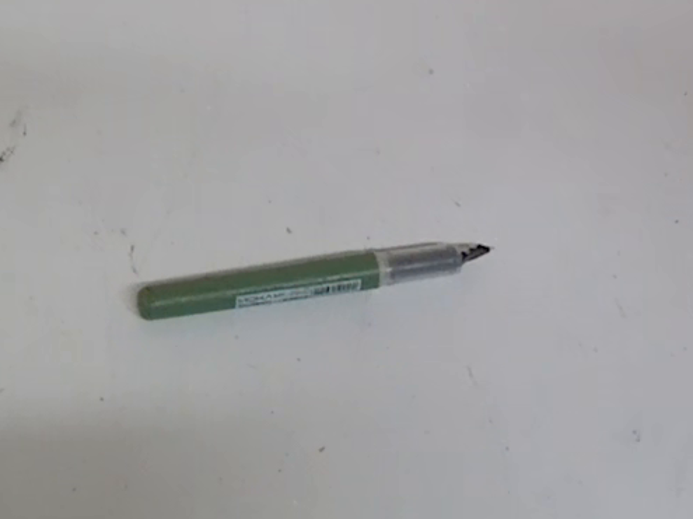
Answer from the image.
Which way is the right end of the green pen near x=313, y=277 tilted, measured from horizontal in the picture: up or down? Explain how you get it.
Ends: right x=489, y=250; left x=137, y=304
Result: Up.
